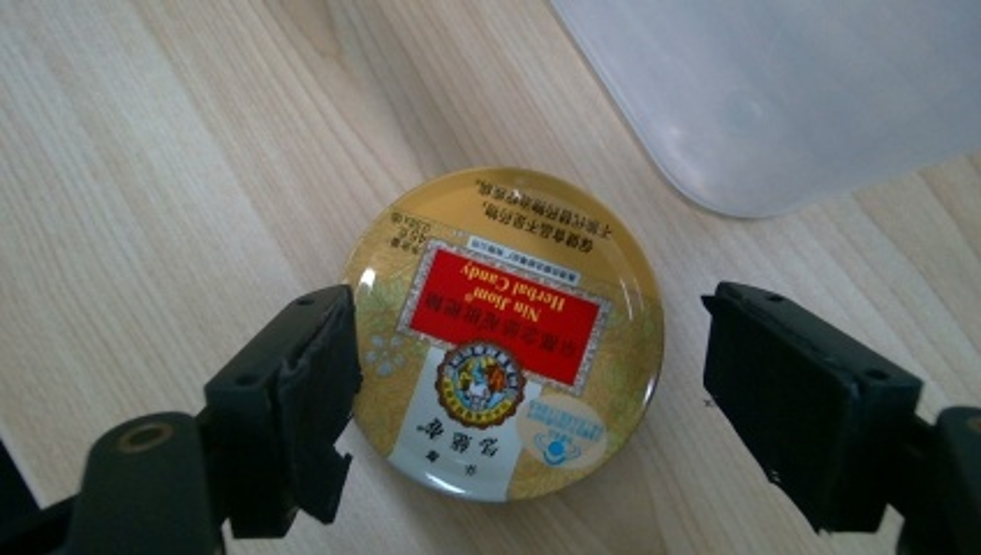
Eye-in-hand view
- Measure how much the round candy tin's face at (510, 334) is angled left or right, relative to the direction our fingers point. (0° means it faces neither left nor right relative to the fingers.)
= 1° left
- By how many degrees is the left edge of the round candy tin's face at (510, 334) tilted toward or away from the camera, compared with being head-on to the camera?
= 2° toward
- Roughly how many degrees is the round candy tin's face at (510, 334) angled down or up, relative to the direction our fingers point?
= 22° up
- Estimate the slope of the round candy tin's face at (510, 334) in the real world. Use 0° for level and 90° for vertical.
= 1°
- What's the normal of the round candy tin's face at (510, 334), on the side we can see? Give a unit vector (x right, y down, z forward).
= x=-0.01, y=-0.09, z=-1.00
